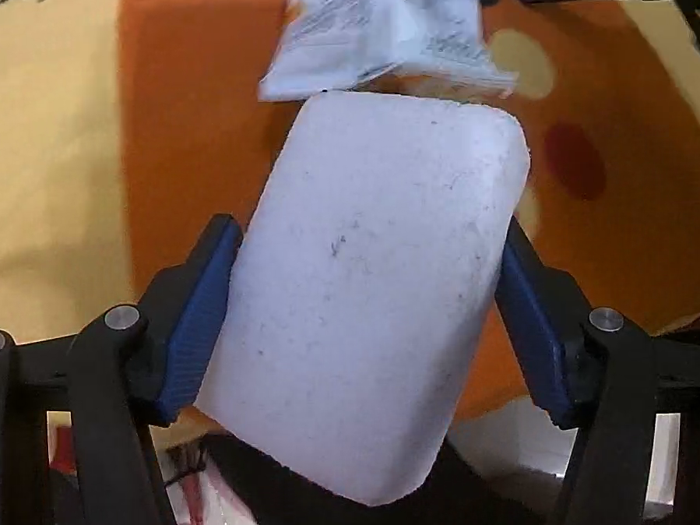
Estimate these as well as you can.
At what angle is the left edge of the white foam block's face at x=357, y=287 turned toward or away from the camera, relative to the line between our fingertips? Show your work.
Normal (right, down, forward): (-0.26, -0.16, -0.95)
Line between the fingertips: (1.00, 0.01, -0.01)
Result: away from the camera by 15°
